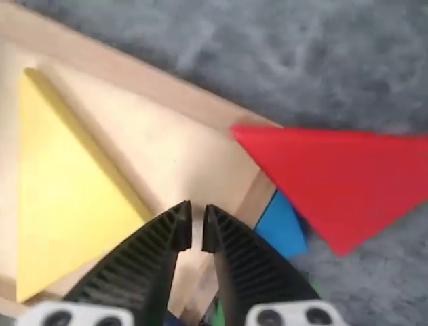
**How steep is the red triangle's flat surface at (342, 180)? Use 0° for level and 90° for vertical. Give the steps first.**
Normal (right, down, forward): (-0.01, 0.40, -0.92)
Up: (0.00, 0.33, -0.94)
Result: 4 degrees

